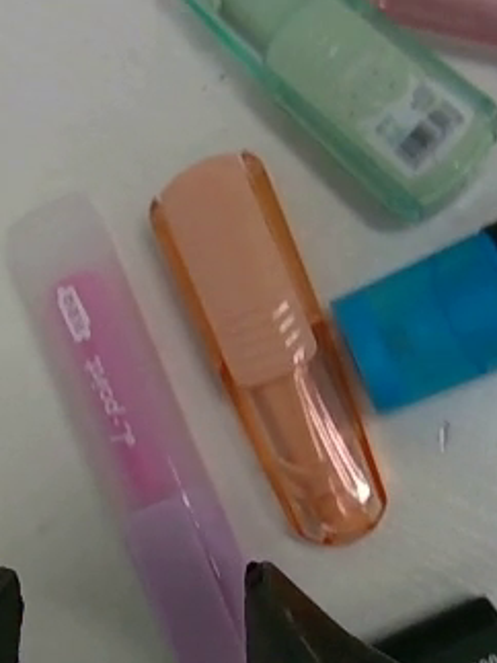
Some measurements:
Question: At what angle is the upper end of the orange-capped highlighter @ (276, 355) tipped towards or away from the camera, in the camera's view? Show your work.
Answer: Ends: upper (195, 165); lower (354, 539)
Axis, lower to upper (right, down, forward): x=-0.39, y=-0.90, z=0.17
Result: 8° away from the camera.

